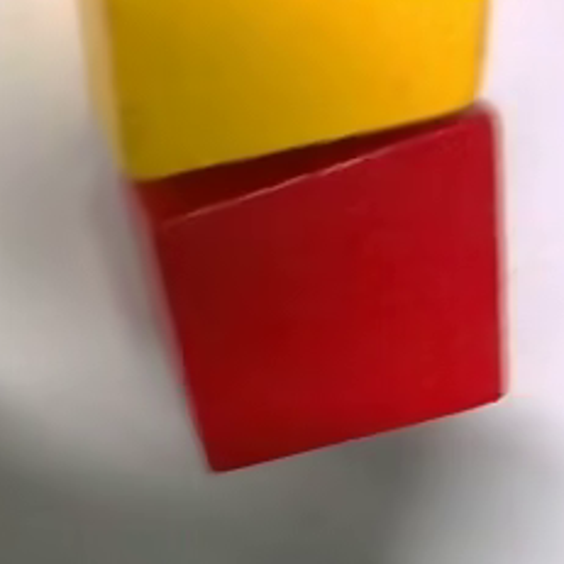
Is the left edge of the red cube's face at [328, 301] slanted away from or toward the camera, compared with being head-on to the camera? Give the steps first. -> Normal (right, down, forward): [0.26, 0.37, -0.89]
Result: Toward.
